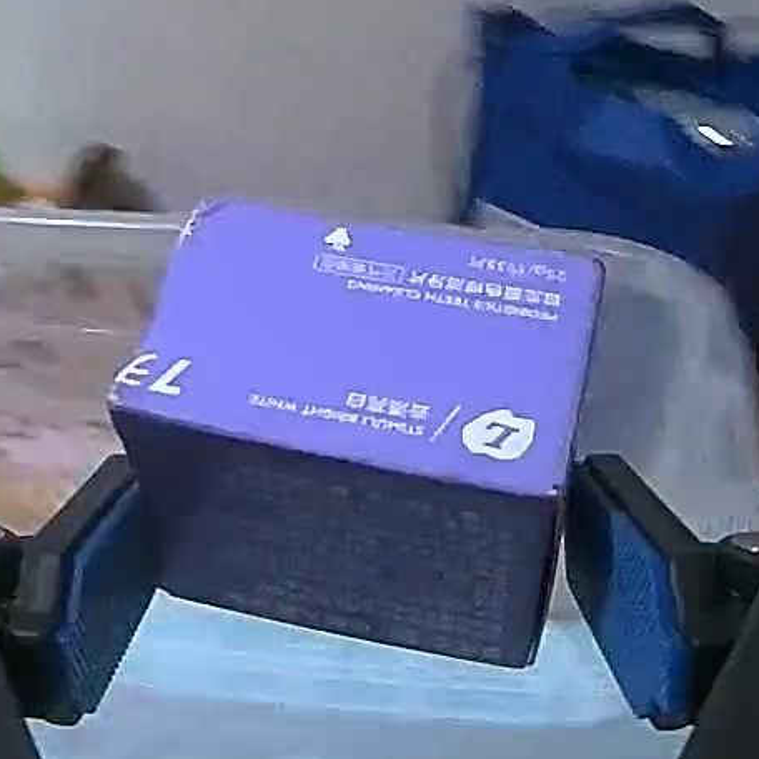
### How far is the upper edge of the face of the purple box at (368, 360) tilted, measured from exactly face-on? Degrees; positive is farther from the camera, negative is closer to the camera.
36

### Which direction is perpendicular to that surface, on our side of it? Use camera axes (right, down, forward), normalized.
[-0.02, -0.57, -0.82]

